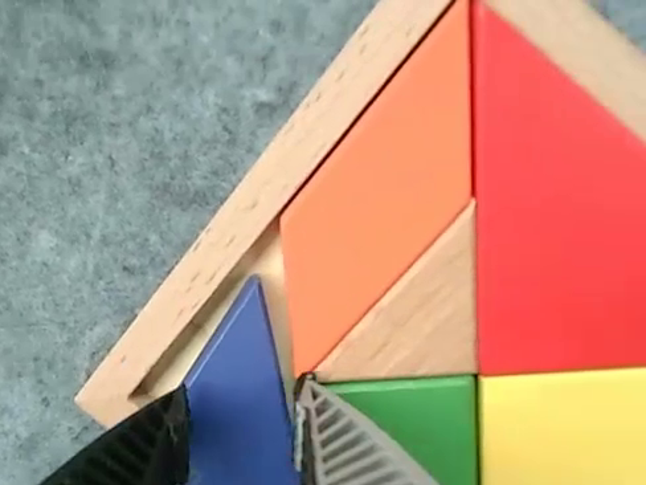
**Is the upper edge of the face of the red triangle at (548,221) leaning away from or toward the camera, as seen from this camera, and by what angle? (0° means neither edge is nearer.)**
9° toward.

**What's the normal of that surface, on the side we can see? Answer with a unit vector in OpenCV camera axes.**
[0.05, 0.17, -0.98]

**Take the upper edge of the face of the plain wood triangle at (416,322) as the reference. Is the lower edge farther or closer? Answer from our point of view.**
Farther.

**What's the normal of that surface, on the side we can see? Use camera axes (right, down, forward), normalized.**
[0.05, 0.18, -0.98]

